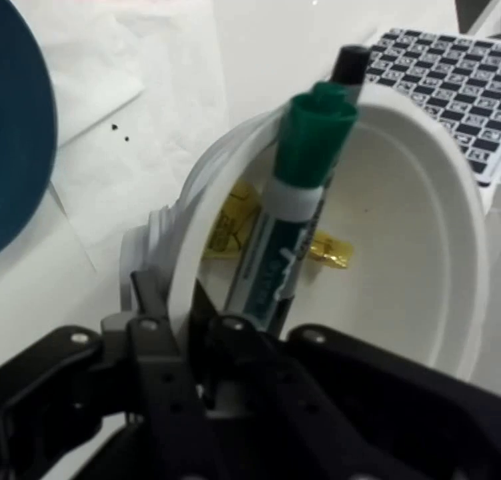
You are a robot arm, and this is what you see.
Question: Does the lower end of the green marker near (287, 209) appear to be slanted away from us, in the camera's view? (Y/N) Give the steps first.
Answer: Ends: lower (245, 323); upper (334, 83)
Axis, upper to lower (right, down, forward): x=-0.26, y=0.82, z=0.51
Result: Y

